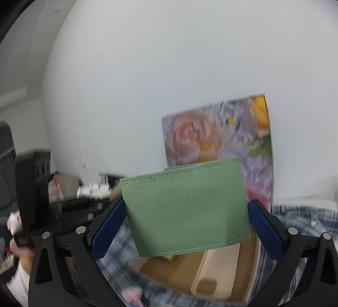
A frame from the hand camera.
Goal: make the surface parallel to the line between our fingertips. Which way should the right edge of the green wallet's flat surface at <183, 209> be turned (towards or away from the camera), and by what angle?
Turn it away from the camera by 3°
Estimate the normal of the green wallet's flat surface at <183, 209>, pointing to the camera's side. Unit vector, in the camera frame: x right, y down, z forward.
(-0.16, -0.14, -0.98)
